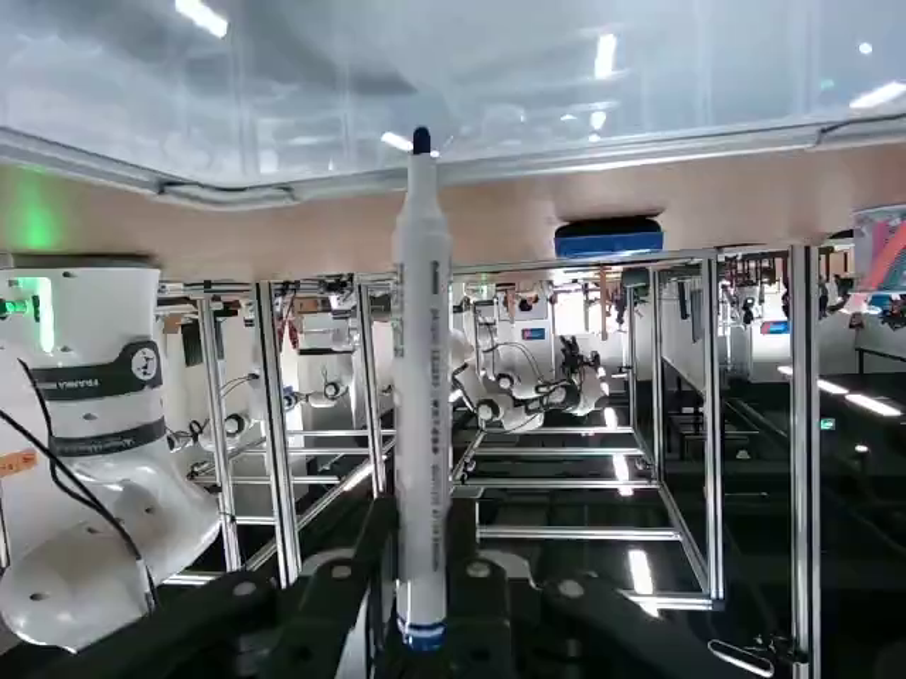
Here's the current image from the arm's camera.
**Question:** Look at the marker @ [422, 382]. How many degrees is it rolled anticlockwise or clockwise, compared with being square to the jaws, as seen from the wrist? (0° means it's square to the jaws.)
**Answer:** 1° clockwise

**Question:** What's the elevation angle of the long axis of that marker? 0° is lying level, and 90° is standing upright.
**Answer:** 86°

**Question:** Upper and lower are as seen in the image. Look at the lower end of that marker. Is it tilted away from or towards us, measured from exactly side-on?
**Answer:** away from us

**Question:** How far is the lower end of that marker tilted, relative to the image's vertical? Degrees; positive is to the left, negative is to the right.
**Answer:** 0

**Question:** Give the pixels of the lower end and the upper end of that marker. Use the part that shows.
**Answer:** [423, 650] and [421, 128]

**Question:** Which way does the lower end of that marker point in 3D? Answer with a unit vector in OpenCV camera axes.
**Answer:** (0.00, 0.99, 0.10)

